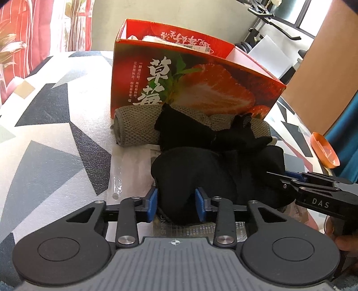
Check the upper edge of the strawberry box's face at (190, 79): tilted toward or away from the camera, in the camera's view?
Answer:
toward
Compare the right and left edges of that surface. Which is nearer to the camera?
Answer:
left
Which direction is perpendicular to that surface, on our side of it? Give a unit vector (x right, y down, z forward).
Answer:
x=0.21, y=0.75, z=-0.62
